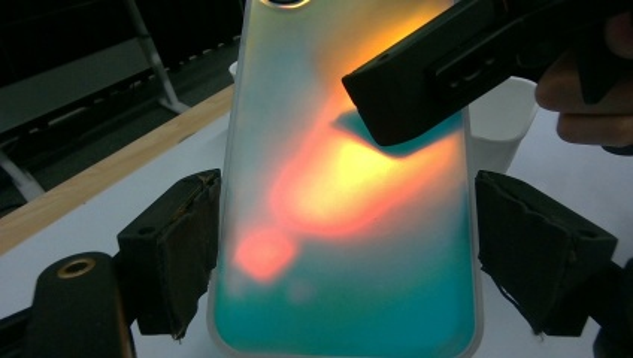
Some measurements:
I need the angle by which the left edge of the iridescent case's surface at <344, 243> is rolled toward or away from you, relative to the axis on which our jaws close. 0 deg.
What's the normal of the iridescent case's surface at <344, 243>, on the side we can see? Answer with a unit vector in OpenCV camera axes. x=-0.01, y=-0.15, z=-0.99
